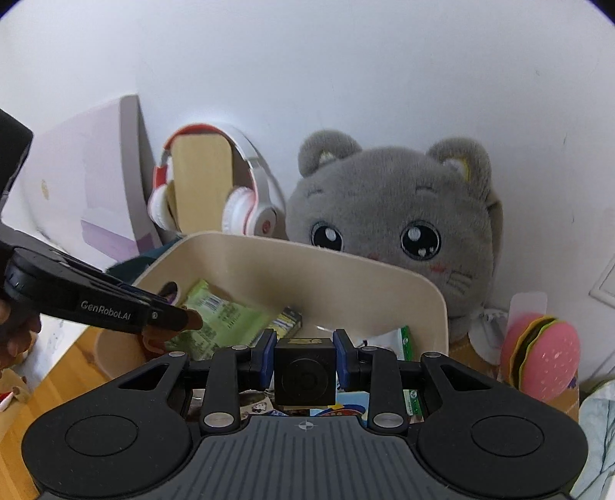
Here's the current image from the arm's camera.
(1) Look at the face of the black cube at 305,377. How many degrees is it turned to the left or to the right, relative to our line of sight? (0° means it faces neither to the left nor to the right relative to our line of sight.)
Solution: 0 degrees
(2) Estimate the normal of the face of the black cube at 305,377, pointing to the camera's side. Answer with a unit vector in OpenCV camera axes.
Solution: [0.01, -0.11, -0.99]
